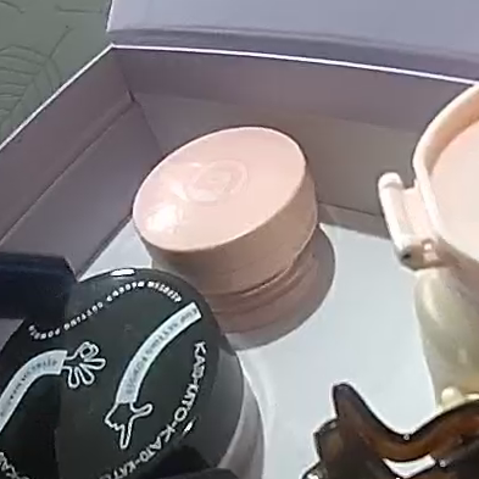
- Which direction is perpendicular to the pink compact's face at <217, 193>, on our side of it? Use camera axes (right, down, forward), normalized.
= (-0.31, -0.68, -0.67)
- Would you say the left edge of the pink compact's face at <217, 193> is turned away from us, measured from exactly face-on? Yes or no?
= yes
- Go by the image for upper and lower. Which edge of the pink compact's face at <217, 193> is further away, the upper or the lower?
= the upper edge
